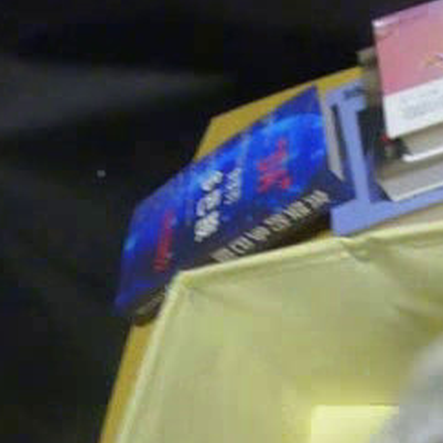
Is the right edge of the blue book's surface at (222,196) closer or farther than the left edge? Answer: Closer
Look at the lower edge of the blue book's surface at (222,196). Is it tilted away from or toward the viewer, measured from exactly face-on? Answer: Toward the viewer
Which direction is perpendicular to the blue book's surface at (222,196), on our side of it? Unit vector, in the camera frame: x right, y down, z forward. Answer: (-0.69, -0.53, -0.49)
